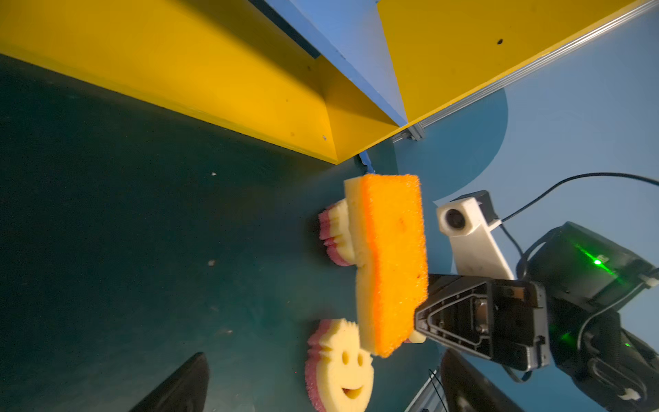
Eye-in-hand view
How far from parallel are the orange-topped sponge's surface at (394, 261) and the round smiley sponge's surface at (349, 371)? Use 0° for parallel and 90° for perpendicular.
16 degrees
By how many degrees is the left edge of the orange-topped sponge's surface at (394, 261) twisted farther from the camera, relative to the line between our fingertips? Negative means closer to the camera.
-39
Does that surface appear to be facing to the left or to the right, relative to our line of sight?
right
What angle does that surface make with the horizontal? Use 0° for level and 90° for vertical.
18 degrees
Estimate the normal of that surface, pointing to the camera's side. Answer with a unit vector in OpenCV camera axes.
x=0.65, y=-0.10, z=-0.75
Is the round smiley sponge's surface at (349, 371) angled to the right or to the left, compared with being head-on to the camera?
right
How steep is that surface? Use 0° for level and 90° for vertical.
3 degrees
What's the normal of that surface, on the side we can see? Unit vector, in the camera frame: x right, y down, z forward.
x=0.76, y=-0.29, z=-0.59
